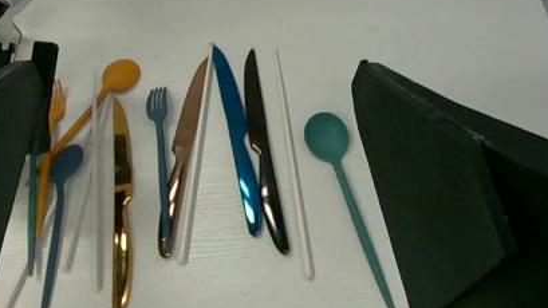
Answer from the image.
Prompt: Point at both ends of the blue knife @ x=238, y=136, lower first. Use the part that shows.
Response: x=257, y=235 and x=220, y=46

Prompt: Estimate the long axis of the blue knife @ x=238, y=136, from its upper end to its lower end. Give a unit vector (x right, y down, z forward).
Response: x=0.21, y=0.90, z=-0.39

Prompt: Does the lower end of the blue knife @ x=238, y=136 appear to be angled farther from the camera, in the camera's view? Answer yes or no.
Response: No.

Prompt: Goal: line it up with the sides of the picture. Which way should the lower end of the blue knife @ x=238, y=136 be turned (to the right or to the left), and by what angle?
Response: Turn it 11 deg left.

